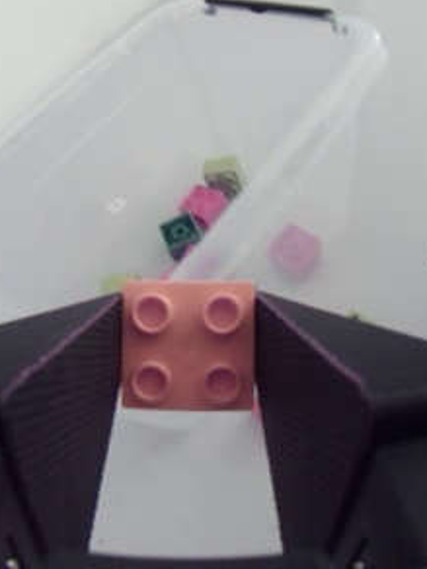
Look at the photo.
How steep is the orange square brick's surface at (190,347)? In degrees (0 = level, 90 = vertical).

29 deg

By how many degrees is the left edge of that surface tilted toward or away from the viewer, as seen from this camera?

away by 3 deg

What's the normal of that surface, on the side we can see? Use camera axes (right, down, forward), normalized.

(0.00, -0.06, -1.00)

